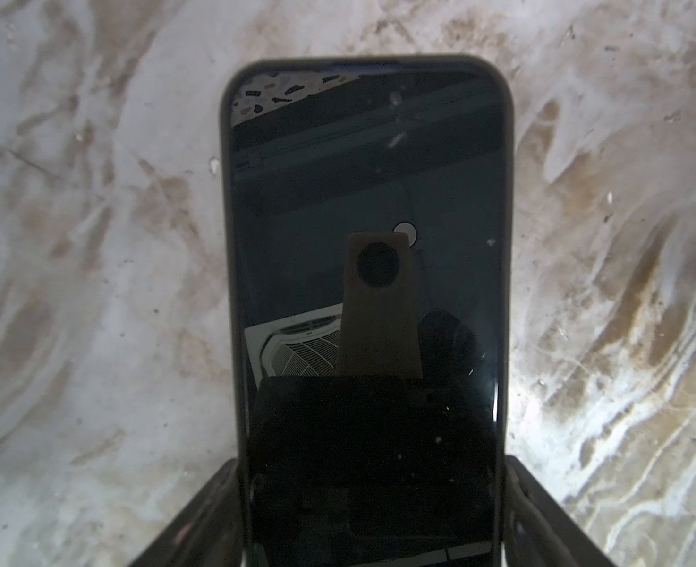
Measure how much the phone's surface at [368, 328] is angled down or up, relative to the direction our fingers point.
25° up
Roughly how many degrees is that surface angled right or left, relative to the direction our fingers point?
0°
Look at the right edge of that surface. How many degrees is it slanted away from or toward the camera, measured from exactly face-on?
0°
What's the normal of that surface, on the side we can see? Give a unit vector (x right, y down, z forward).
x=-0.07, y=-0.02, z=-1.00
